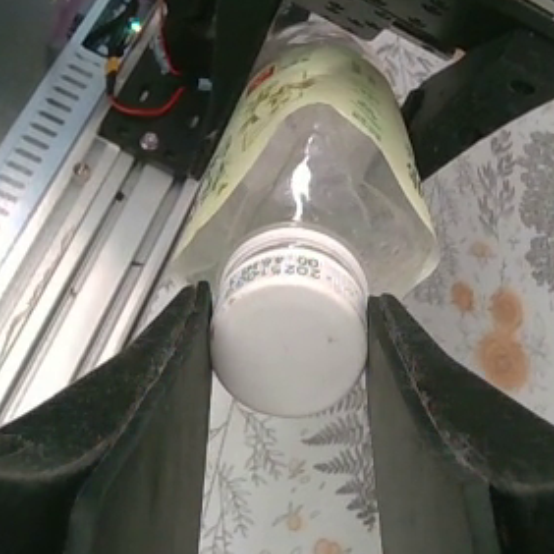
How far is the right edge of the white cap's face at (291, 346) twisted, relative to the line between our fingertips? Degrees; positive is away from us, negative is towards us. -1
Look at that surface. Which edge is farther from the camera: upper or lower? the lower edge
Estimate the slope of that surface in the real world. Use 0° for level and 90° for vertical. 49°
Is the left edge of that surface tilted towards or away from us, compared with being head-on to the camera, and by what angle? 2° away from us
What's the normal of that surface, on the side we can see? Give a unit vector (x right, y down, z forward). x=-0.05, y=0.43, z=-0.90
